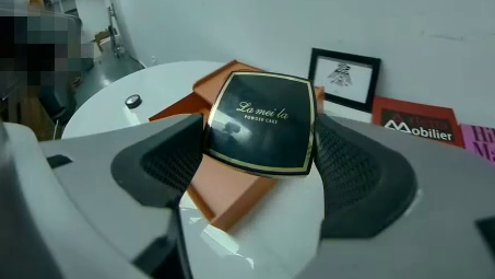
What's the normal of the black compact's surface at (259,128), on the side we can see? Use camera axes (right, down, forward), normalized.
[-0.08, -0.15, -0.99]
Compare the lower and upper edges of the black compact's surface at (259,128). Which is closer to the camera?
lower
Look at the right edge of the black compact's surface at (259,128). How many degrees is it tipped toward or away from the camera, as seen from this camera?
1° toward
